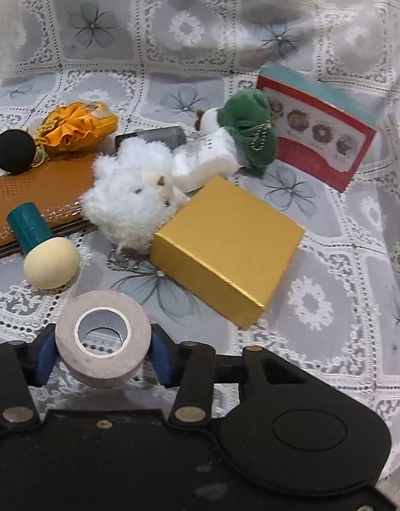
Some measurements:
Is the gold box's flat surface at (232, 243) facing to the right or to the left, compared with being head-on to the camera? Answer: Right.
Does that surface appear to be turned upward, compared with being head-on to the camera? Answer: Yes.
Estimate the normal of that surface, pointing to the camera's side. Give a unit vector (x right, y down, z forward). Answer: [0.22, -0.56, -0.80]
